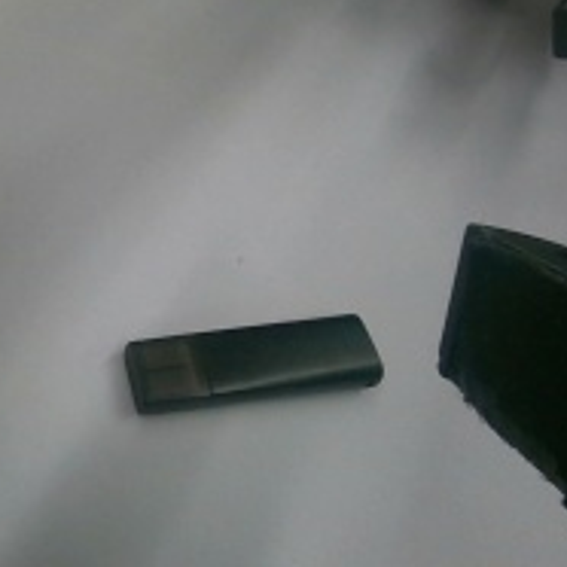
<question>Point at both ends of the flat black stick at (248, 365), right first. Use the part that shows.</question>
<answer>(376, 342) and (129, 385)</answer>
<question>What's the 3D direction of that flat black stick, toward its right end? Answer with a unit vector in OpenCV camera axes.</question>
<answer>(0.87, -0.15, 0.48)</answer>
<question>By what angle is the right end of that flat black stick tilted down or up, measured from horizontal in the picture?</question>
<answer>up by 10 degrees</answer>
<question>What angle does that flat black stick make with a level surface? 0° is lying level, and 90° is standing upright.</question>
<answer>3 degrees</answer>
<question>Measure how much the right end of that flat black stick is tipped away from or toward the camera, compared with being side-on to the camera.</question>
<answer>away from the camera by 25 degrees</answer>
